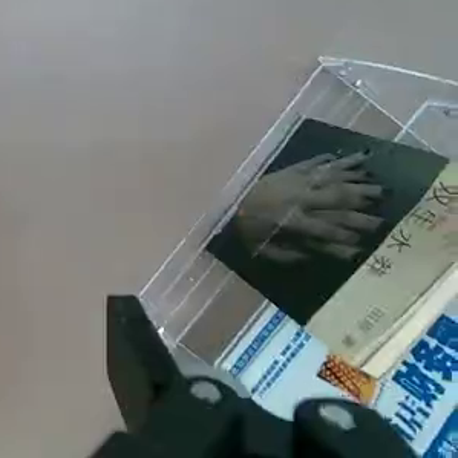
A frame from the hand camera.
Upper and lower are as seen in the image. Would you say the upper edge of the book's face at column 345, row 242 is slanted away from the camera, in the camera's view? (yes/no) yes
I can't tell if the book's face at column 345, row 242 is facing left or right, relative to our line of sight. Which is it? left
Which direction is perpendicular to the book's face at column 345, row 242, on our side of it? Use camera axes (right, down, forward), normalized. [-0.62, -0.52, -0.59]
